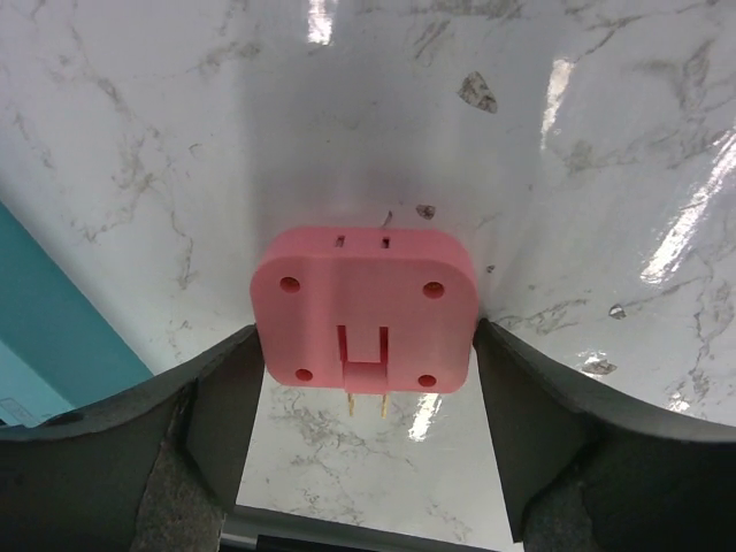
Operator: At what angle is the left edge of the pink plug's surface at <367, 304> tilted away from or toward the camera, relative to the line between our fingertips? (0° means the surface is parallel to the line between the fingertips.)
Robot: away by 4 degrees
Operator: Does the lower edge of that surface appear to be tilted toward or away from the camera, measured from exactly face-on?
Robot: away
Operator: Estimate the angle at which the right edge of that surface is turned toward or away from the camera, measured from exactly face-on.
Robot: toward by 6 degrees
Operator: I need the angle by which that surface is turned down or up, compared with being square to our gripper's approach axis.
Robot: up by 16 degrees
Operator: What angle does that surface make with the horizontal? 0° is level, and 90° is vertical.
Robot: 1 degree
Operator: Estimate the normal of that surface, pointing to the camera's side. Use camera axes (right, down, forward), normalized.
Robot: [-0.09, 0.57, -0.82]
